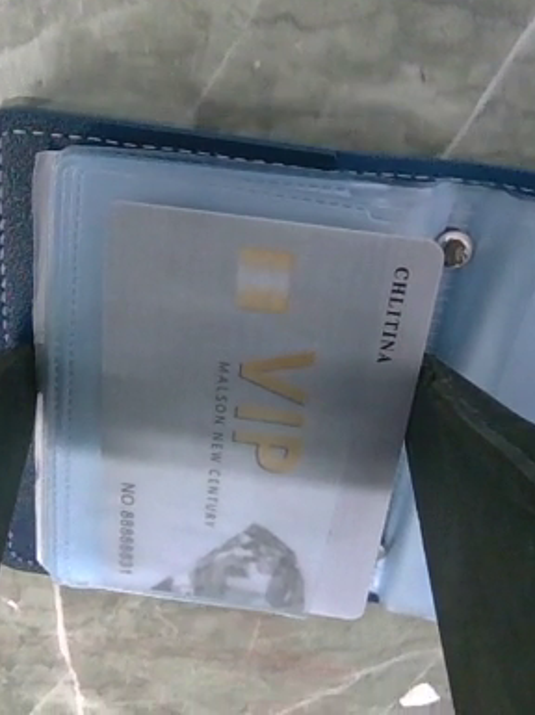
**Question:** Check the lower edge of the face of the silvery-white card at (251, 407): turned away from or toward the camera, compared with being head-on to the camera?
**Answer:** away

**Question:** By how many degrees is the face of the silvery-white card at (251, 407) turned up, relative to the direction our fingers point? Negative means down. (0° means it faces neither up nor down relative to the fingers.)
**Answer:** 26

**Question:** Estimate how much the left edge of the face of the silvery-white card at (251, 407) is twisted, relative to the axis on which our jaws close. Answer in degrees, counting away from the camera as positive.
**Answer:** 5

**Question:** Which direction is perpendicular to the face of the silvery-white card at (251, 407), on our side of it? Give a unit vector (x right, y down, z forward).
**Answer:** (-0.06, 0.50, -0.87)

